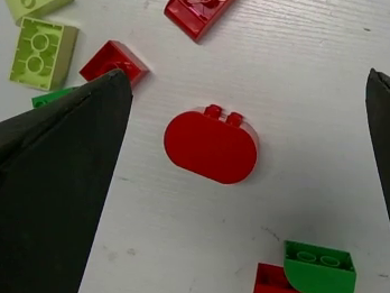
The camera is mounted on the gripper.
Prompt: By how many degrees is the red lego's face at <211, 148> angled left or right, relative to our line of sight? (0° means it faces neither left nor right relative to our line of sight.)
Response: left by 9°

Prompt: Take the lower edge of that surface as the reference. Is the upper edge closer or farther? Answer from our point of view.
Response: closer

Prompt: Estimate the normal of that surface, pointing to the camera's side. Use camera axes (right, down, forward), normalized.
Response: x=-0.19, y=0.19, z=-0.96

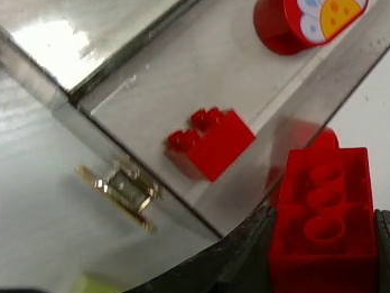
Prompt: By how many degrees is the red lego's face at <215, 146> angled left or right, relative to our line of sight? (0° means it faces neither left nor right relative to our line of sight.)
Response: right by 21°

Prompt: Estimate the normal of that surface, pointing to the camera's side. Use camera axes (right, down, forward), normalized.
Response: x=0.32, y=0.01, z=-0.95

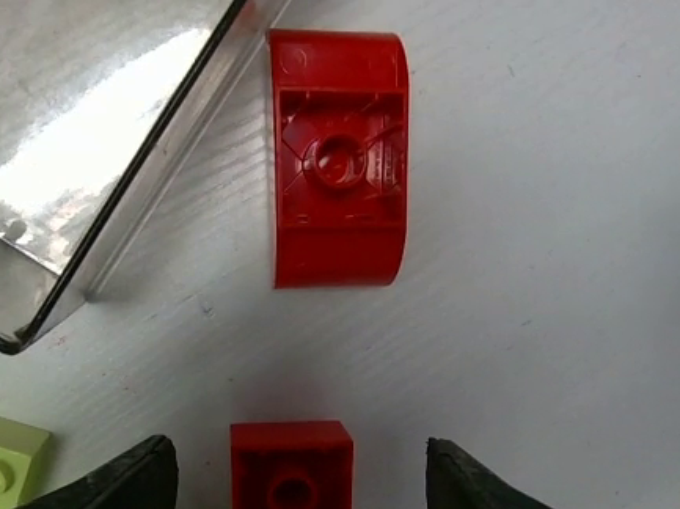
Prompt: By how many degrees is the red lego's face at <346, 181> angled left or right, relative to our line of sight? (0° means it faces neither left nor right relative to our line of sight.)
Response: right by 11°

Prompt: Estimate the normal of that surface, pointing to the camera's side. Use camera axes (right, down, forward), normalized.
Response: x=0.18, y=-0.01, z=-0.98

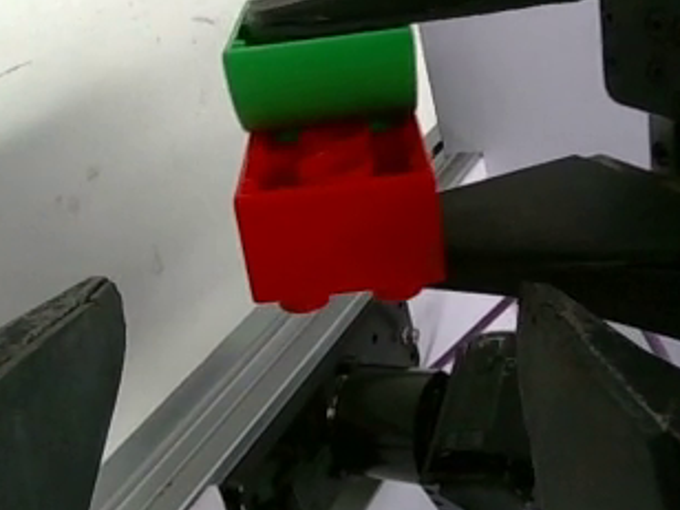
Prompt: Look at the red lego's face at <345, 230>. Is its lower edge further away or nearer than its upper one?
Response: further away

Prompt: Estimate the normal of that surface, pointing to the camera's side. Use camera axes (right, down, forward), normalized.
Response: x=0.04, y=0.50, z=-0.86

